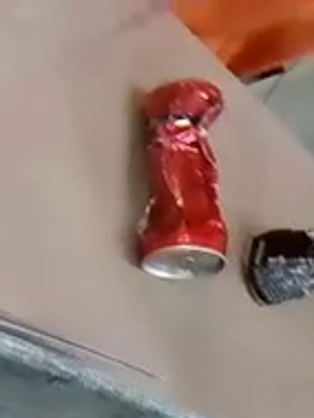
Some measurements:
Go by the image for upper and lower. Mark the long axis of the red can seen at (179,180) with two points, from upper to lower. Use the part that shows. (173,82) and (188,277)
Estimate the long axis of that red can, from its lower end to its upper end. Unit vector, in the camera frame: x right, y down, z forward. x=-0.09, y=-0.91, z=0.39
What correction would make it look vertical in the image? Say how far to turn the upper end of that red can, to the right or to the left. turn it 4° right
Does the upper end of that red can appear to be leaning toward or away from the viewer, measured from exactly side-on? away
